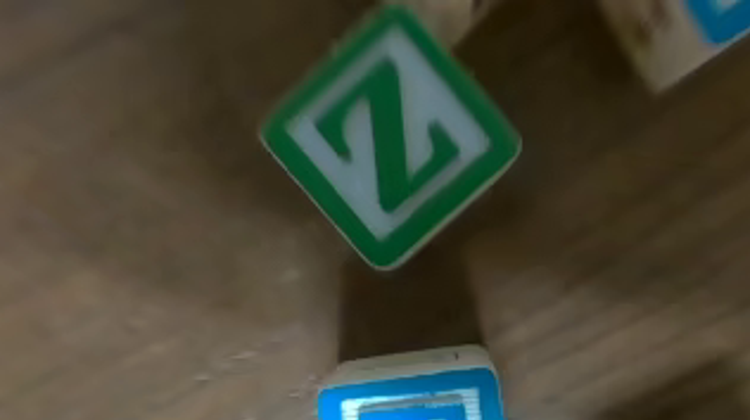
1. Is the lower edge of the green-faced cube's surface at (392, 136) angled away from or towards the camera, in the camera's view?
towards the camera
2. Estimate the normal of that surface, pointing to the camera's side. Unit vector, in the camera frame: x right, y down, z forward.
(-0.07, -0.07, -0.99)
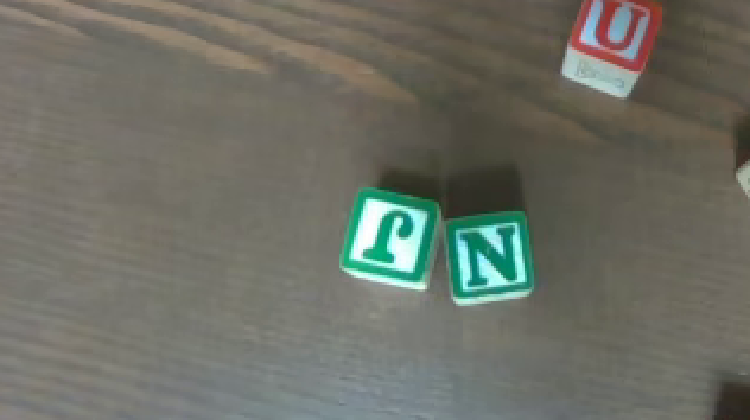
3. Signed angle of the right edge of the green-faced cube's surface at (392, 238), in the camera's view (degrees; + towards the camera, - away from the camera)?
7
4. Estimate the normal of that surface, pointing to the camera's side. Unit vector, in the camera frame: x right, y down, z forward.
(-0.14, -0.18, -0.97)
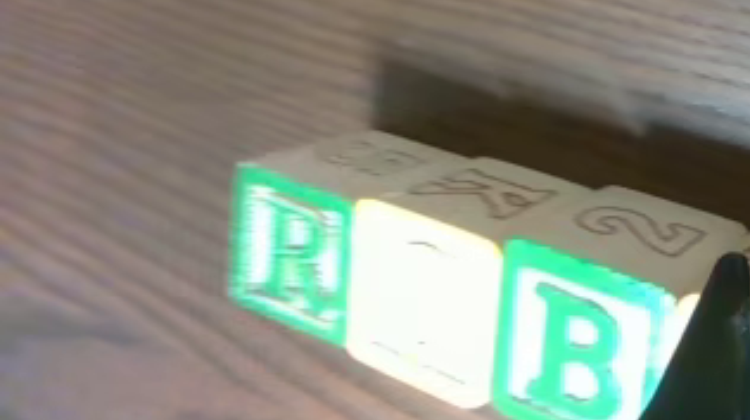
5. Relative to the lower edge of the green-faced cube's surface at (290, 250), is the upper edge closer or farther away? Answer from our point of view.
closer
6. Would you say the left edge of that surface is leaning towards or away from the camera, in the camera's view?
away from the camera
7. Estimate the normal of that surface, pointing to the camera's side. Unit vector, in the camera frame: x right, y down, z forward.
(-0.73, 0.27, -0.63)
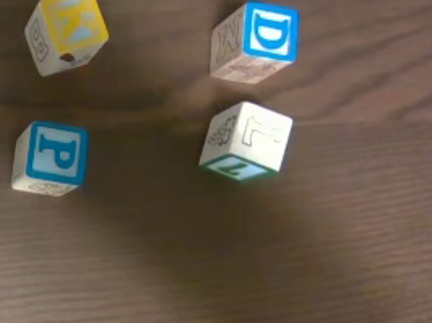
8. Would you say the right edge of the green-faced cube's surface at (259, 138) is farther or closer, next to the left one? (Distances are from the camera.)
farther
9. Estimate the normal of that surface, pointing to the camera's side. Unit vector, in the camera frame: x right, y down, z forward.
(0.53, -0.22, -0.82)
